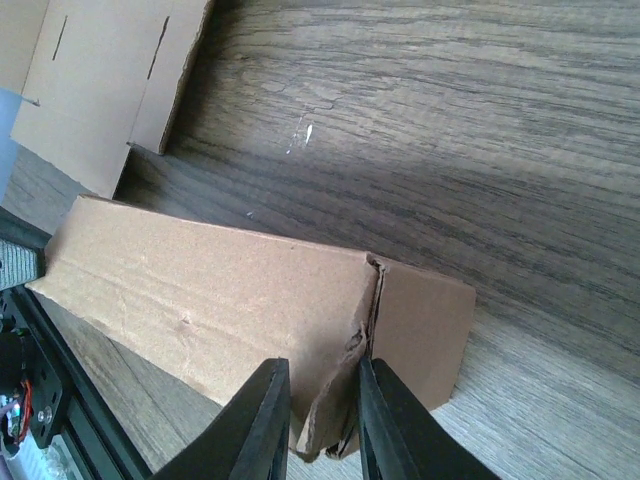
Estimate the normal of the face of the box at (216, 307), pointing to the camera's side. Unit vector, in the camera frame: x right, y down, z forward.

(-0.50, -0.35, -0.79)

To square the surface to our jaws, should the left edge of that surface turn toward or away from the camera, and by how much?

Turn it 30° toward the camera.

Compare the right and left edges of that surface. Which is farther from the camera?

The left edge.

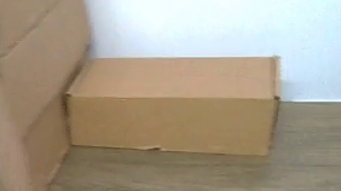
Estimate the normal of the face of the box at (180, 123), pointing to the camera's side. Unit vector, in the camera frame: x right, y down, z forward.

(-0.11, 0.35, -0.93)

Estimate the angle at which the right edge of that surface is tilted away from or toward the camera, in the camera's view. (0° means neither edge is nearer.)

6° toward the camera.

